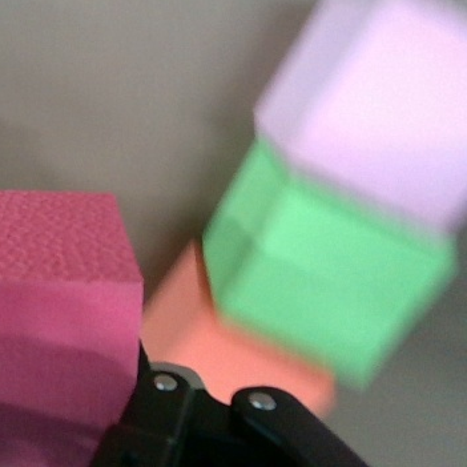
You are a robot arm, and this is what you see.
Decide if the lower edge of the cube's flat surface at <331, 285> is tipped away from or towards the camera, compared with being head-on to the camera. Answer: away
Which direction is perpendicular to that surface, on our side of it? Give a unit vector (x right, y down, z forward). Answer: x=0.05, y=0.45, z=-0.89
